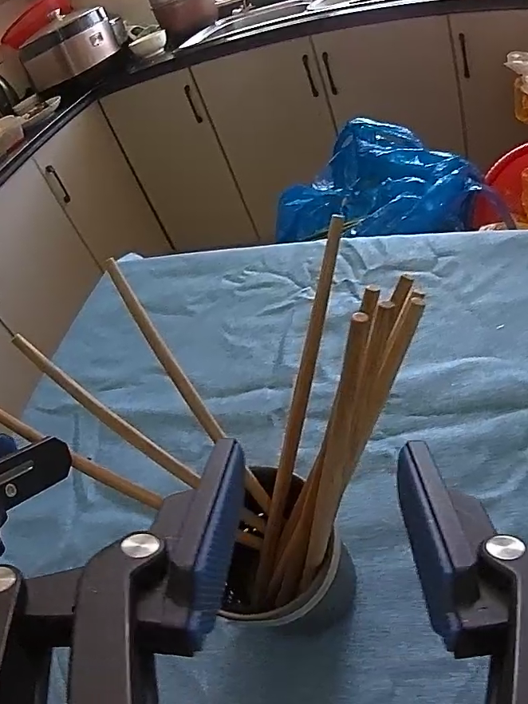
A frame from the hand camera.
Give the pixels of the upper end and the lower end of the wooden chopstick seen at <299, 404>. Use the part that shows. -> <339, 215> and <259, 593>
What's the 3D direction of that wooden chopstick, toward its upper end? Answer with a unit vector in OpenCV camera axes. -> x=0.17, y=-0.93, z=-0.31
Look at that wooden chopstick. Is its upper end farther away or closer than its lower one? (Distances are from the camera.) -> closer
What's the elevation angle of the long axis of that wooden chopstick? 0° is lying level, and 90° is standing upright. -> 49°
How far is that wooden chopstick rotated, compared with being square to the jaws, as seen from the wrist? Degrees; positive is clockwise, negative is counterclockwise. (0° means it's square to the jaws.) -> 11
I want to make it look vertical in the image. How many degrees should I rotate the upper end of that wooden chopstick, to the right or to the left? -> turn it to the left by 12°
